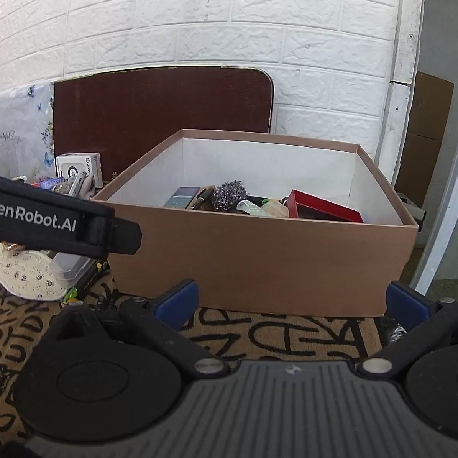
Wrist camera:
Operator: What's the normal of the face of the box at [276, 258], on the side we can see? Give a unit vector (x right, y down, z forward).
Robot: (-0.20, 0.55, -0.81)
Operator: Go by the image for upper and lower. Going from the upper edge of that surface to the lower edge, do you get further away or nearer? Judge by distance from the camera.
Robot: Further away.
